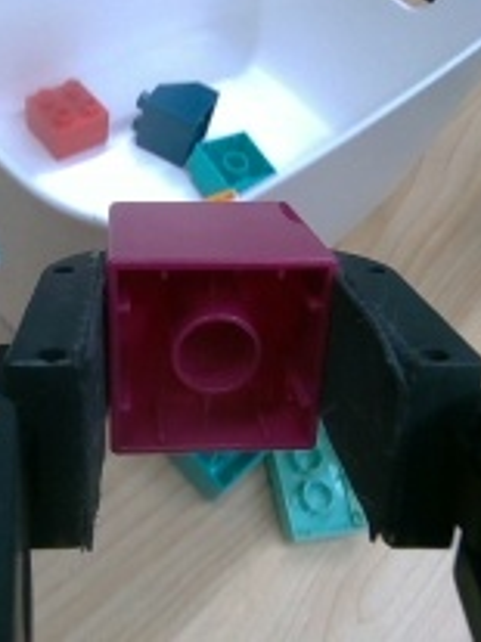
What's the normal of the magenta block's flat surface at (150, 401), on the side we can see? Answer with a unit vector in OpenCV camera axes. x=0.17, y=0.26, z=-0.95
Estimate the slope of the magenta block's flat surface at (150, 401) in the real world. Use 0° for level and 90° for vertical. 44°
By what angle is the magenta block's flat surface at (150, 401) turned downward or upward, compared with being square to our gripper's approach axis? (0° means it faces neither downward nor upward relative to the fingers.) up by 7°
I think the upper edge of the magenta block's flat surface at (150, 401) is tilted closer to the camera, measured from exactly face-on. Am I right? yes
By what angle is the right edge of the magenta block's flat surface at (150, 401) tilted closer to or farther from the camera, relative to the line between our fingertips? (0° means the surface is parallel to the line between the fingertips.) farther by 2°
